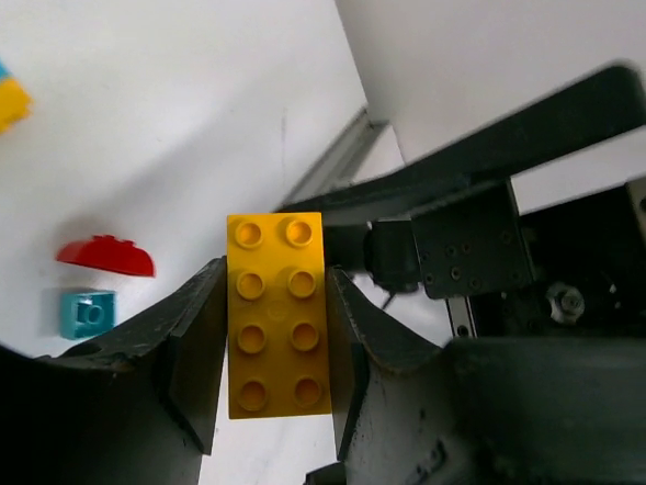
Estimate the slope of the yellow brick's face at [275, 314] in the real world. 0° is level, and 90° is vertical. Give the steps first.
Normal (right, down, forward): (0.16, -0.22, -0.96)
Up: (0.84, -0.02, -0.55)
Result: 48 deg
